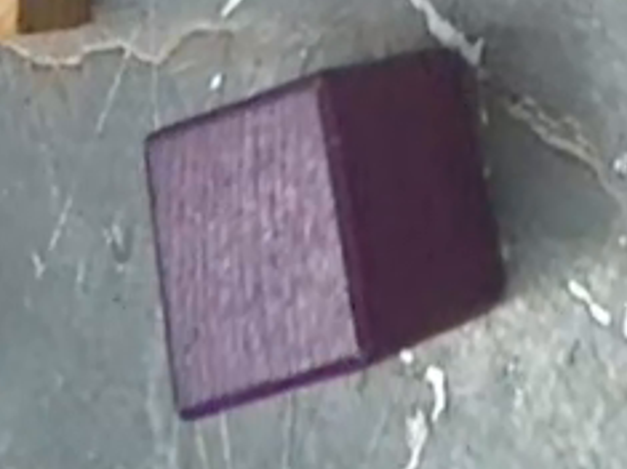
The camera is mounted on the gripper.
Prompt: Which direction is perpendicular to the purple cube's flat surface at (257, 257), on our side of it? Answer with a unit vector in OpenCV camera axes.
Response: (-0.60, 0.14, -0.78)

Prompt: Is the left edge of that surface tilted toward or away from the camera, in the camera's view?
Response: away

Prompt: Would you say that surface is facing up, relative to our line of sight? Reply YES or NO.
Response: NO

